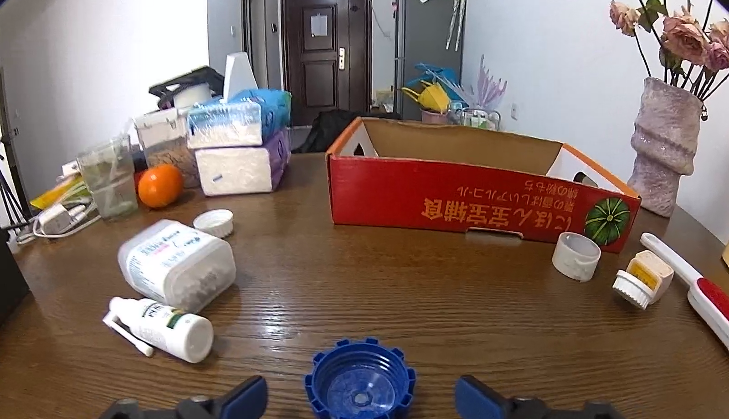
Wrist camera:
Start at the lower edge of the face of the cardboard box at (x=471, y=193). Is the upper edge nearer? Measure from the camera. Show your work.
Normal (right, down, forward): (-0.10, 0.45, -0.89)
Result: yep
